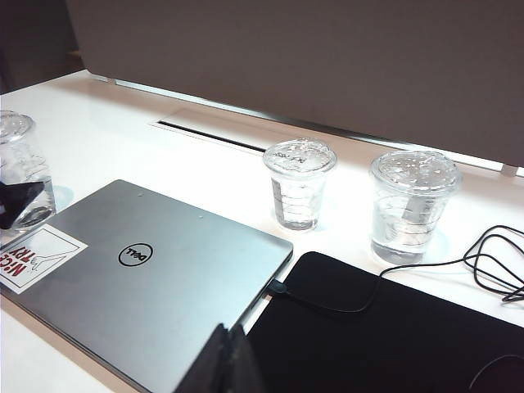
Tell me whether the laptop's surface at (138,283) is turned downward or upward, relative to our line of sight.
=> Up.
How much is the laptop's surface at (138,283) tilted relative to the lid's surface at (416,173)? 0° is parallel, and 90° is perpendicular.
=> 4°.
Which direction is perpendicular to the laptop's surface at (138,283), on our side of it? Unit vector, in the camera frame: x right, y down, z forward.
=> [-0.02, -0.82, -0.58]
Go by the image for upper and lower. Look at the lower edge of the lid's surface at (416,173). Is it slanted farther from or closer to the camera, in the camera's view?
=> Closer.
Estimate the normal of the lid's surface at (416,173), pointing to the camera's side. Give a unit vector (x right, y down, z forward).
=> [-0.04, -0.78, -0.63]
